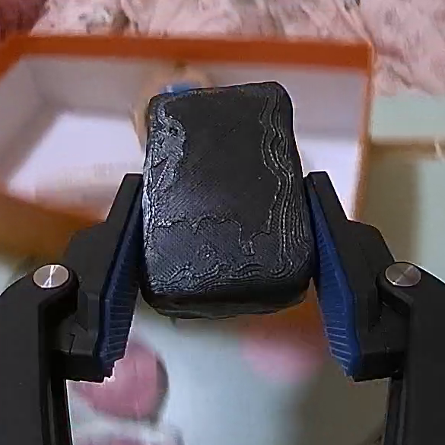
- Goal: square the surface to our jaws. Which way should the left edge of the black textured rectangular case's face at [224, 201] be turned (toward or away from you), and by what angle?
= Turn it toward me by 6 degrees
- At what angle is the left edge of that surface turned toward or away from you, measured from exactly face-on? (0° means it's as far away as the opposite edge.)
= Away by 6 degrees
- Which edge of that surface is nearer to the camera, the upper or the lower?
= Lower
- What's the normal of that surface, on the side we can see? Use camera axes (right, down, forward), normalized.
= [-0.10, -0.43, -0.90]
